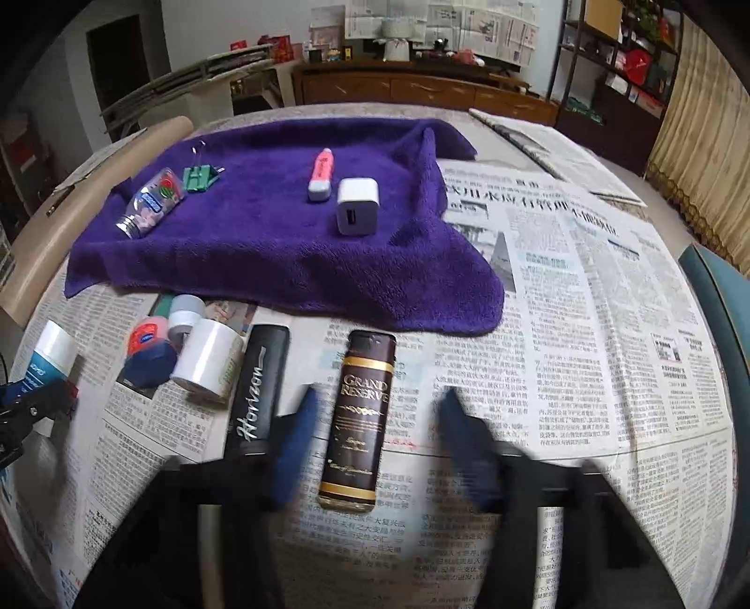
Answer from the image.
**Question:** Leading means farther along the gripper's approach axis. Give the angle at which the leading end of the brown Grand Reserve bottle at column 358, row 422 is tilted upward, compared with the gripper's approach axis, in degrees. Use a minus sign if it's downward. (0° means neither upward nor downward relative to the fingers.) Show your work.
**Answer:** Ends: upper column 373, row 331; lower column 344, row 511
Axis, lower to upper (right, down, forward): x=0.14, y=-0.80, z=0.58
Fingers: x=0.02, y=-0.20, z=0.98
Result: 42

